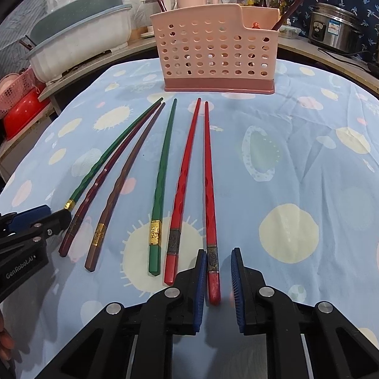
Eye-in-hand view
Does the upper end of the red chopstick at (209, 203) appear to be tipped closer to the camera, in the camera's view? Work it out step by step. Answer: Ends: upper (206, 101); lower (215, 304)
Axis, lower to upper (right, down, forward): (0.03, -0.79, 0.61)
Result: No
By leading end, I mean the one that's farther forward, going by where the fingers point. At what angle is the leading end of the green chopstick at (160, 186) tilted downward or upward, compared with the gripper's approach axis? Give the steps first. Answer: Ends: upper (175, 98); lower (154, 275)
Axis, lower to upper (right, down, forward): (0.00, -0.78, 0.62)
Fingers: (0.15, -0.16, 0.98)
Result: 43 degrees up
